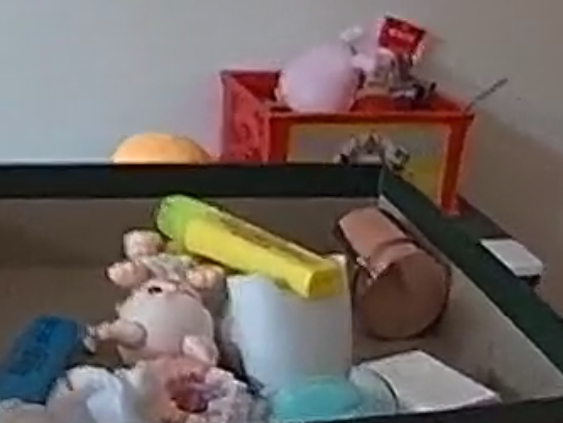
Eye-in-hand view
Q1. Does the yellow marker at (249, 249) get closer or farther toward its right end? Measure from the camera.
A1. closer

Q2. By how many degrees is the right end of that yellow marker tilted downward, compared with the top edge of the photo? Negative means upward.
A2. 23

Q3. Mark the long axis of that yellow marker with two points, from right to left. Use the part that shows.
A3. (341, 287) and (157, 210)

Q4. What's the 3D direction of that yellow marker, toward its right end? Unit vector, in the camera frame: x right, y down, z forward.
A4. x=0.70, y=0.25, z=-0.67

